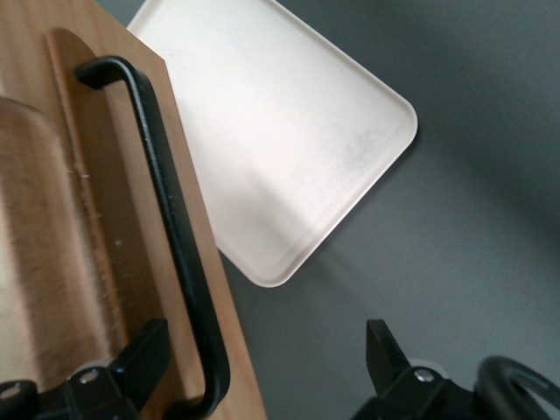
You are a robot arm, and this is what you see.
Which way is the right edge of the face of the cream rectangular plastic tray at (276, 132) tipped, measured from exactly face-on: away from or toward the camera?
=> toward the camera
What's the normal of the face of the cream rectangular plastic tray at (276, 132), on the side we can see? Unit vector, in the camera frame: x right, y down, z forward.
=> [-0.23, -0.01, -0.97]
